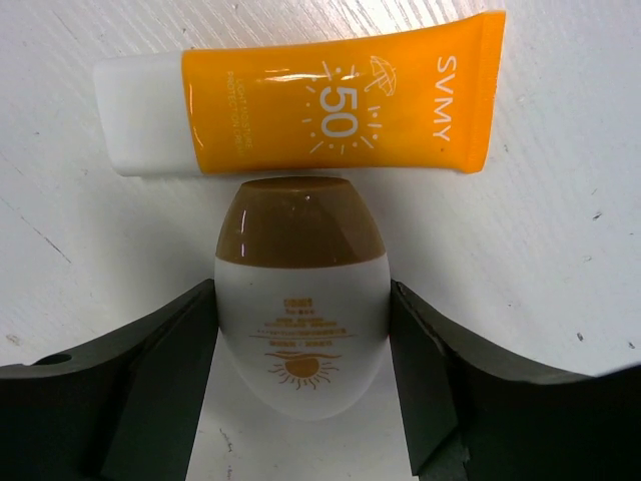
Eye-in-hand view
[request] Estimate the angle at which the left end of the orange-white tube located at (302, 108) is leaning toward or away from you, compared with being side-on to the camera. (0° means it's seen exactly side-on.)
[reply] 0°.
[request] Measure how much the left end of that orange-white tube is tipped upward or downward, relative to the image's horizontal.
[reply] Down by 5°.
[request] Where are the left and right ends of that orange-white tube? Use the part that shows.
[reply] (102, 126) and (500, 91)
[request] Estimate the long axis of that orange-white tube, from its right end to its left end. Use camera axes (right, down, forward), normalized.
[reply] x=-1.00, y=0.09, z=-0.02
